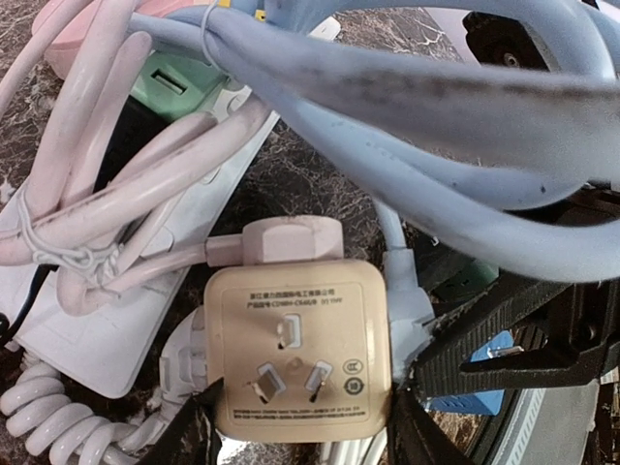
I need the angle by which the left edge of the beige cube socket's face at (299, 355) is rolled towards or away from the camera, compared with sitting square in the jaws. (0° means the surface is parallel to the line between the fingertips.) 3 degrees away
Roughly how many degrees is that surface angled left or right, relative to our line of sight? 4 degrees left
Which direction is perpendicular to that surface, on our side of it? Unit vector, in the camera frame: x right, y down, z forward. (-0.04, -0.25, -0.97)
